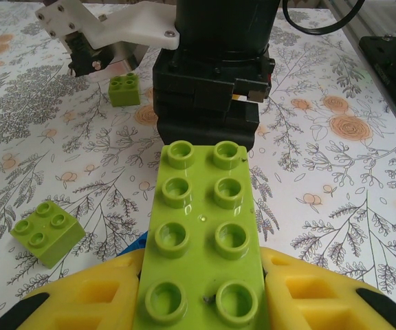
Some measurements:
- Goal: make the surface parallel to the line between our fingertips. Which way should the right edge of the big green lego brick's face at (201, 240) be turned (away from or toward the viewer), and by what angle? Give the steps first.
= Normal (right, down, forward): [-0.02, -0.68, -0.73]
Line between the fingertips: [1.00, -0.02, -0.01]
Result: 0 deg
